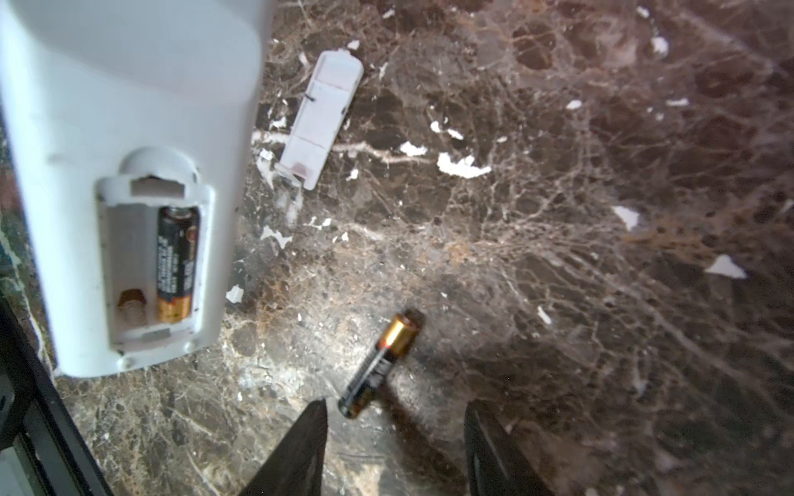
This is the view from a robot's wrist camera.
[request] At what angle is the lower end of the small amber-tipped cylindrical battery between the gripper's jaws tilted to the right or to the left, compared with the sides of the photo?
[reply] To the left by 35 deg
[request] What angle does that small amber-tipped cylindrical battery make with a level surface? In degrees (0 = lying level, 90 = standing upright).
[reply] 2 deg
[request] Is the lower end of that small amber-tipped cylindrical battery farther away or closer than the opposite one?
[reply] Farther away
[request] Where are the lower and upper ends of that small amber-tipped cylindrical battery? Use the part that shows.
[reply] (343, 414) and (411, 318)
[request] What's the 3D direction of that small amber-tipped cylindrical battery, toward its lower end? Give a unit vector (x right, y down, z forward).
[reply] x=-0.57, y=0.81, z=0.14
